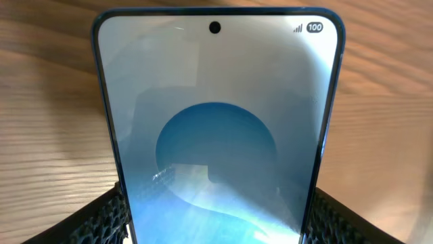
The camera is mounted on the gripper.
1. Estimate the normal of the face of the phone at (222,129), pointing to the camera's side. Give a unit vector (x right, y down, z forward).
x=-0.04, y=0.36, z=-0.93
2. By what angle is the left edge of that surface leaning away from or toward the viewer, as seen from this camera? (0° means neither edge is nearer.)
1° away
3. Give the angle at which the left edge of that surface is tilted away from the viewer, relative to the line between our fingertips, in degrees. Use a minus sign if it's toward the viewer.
2
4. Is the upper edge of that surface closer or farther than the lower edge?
Closer
